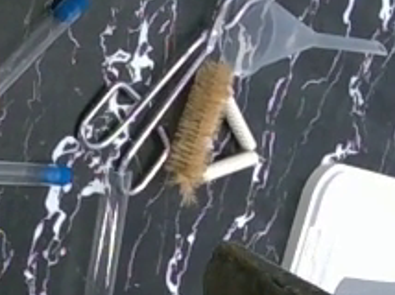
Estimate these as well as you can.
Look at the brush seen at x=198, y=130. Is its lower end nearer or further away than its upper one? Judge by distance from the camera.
nearer
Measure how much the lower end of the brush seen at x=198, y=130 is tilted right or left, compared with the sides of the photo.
17° left
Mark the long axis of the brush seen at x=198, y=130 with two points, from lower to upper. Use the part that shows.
x=176, y=200 and x=220, y=60
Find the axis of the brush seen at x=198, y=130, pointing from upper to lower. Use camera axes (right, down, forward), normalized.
x=-0.29, y=0.95, z=-0.13
